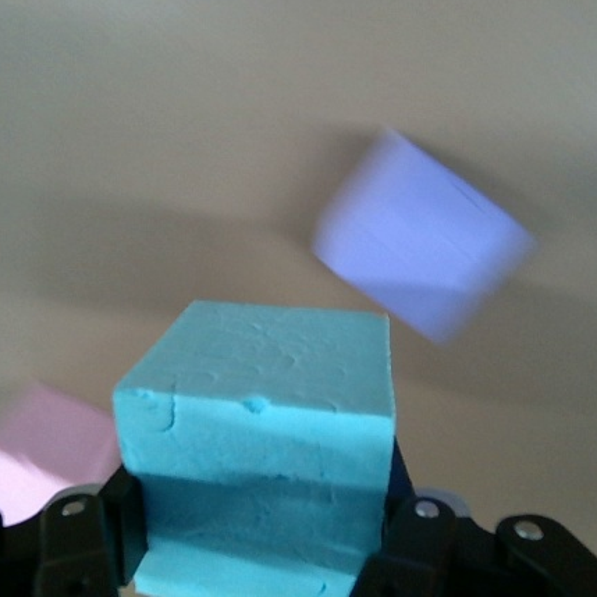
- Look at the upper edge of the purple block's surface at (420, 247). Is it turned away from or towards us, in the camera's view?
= Towards.
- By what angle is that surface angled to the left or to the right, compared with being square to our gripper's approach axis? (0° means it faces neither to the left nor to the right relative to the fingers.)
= Left by 9°.
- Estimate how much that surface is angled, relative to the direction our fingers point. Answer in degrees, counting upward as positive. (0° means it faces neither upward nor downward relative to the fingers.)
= -13
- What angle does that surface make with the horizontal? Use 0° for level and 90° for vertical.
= 3°.
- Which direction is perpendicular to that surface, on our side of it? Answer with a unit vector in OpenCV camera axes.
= x=-0.15, y=0.36, z=-0.92
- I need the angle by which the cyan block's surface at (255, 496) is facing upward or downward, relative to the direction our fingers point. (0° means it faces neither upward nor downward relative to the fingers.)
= Down by 12°.
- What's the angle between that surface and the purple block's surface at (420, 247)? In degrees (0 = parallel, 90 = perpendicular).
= 1°.
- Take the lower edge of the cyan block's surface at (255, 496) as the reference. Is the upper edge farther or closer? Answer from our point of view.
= Closer.
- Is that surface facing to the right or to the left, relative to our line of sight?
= Left.
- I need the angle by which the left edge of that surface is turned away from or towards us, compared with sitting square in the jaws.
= Away by 7°.
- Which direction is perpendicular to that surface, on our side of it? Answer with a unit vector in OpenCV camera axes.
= x=-0.13, y=0.35, z=-0.93
